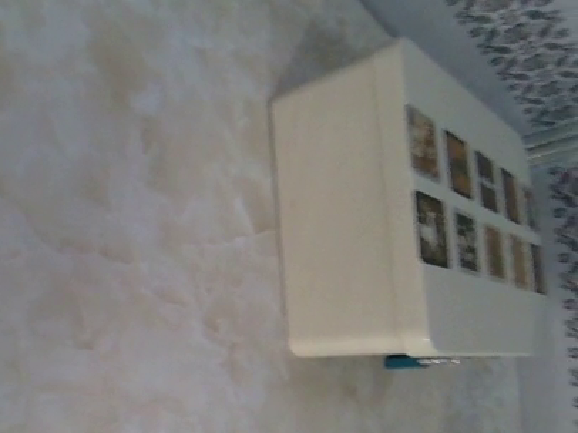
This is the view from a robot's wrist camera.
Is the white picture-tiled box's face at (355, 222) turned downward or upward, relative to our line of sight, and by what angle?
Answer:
up by 10°
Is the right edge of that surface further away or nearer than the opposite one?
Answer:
nearer
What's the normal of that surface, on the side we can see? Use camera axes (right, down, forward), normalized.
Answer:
x=-0.57, y=-0.16, z=-0.81
